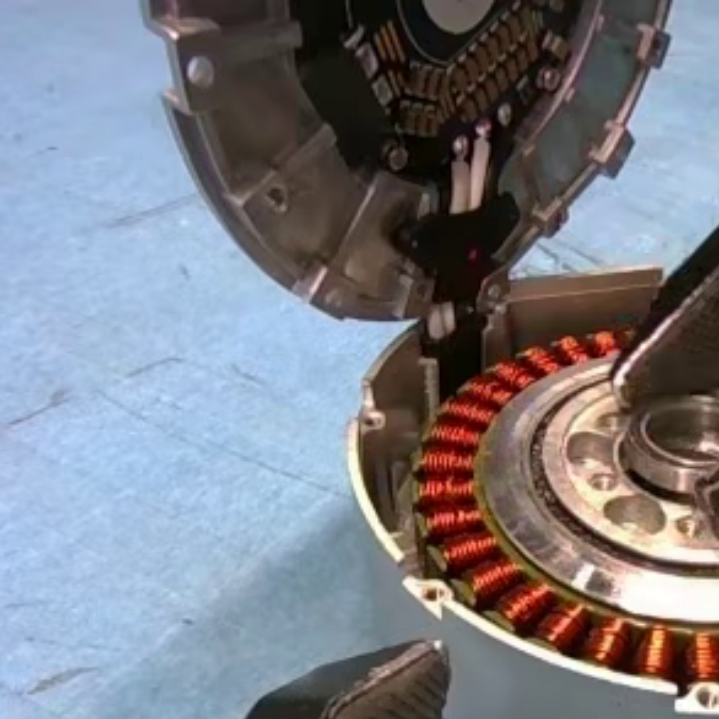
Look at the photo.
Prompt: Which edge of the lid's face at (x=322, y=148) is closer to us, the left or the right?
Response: left

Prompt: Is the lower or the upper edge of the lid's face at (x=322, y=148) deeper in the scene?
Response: lower

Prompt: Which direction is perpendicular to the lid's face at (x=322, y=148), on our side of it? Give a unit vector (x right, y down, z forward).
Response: [0.74, 0.29, -0.61]

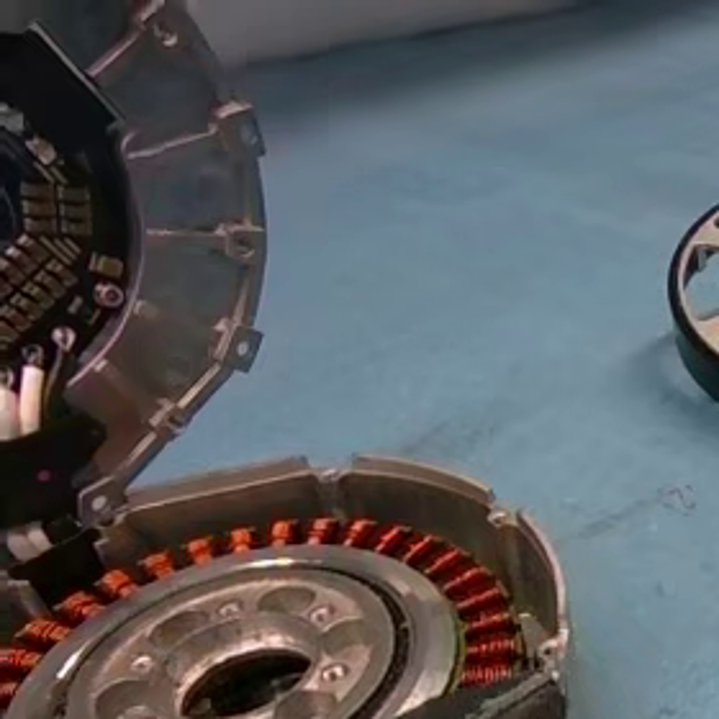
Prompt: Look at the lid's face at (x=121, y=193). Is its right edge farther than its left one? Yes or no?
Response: yes

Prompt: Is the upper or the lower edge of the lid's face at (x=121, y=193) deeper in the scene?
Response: lower

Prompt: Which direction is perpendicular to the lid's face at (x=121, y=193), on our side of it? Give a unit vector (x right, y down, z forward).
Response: [0.46, 0.37, -0.81]

